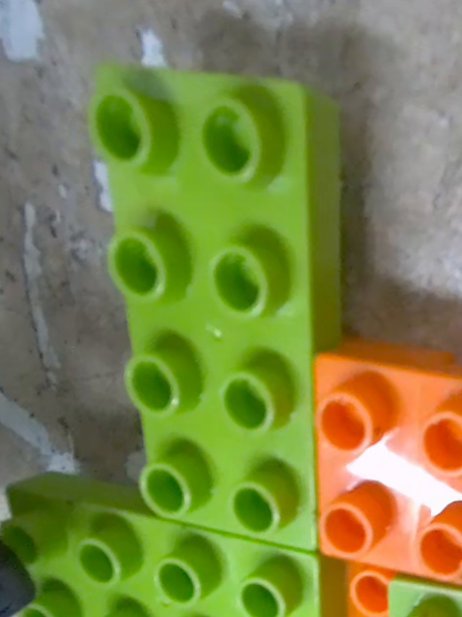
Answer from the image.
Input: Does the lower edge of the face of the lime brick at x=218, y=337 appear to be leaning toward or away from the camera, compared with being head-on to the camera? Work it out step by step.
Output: Normal (right, down, forward): x=-0.58, y=0.08, z=-0.81
Result: Away from the camera.
